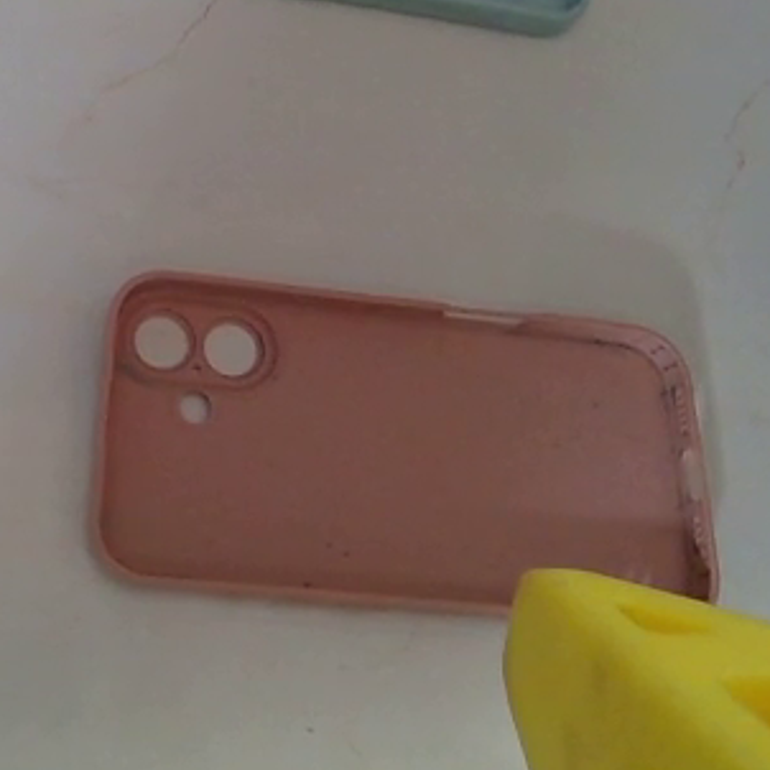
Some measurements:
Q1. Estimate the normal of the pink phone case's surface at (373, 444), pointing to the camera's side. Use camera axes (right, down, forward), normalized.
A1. [0.33, -0.28, -0.90]

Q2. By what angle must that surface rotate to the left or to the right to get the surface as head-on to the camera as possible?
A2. turn it to the left by 19 degrees

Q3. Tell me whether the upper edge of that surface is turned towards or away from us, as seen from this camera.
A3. away from us

